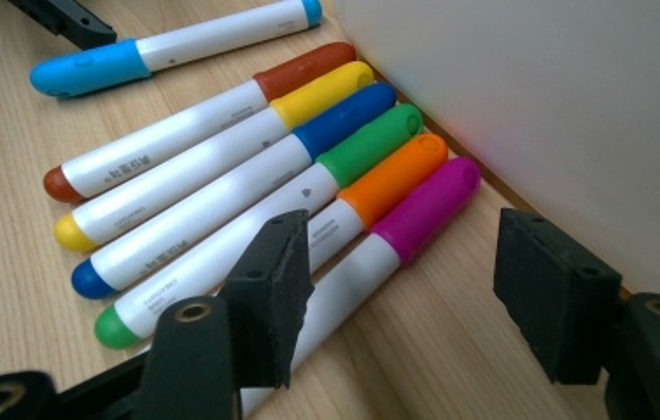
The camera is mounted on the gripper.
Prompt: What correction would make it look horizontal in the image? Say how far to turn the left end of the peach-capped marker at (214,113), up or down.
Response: Turn it 27° up

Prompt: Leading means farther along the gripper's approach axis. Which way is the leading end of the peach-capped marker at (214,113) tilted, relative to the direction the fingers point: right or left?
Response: Right

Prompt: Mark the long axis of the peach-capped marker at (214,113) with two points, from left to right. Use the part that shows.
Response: (50,195) and (352,45)

